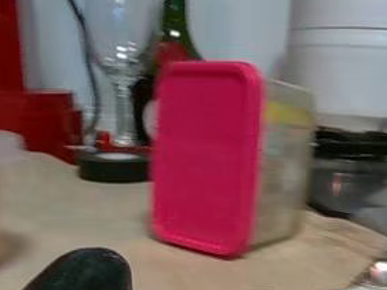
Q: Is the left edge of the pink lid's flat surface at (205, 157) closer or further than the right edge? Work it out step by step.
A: Normal (right, down, forward): [-0.65, -0.01, -0.76]
Result: further
